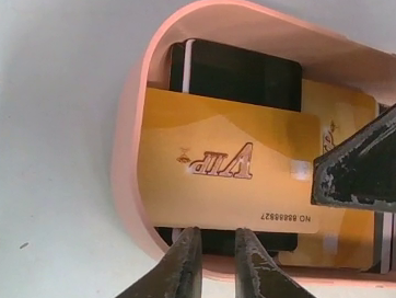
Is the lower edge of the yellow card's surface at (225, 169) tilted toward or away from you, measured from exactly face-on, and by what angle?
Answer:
toward by 5°
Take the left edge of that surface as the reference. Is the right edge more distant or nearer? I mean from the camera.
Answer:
more distant
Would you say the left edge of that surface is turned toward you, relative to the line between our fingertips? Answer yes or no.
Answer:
yes
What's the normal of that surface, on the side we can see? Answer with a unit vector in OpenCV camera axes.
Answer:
(0.36, -0.12, -0.93)
